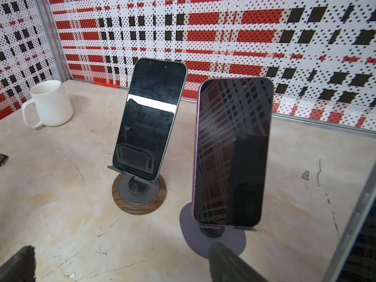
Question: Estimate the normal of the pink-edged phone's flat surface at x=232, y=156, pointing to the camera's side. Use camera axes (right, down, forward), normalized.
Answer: (0.22, 0.04, -0.97)

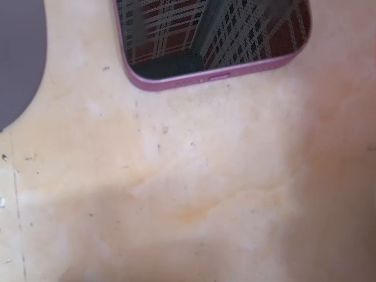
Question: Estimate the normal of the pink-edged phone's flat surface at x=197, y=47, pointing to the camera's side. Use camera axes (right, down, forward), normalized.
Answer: (0.19, -0.31, -0.93)

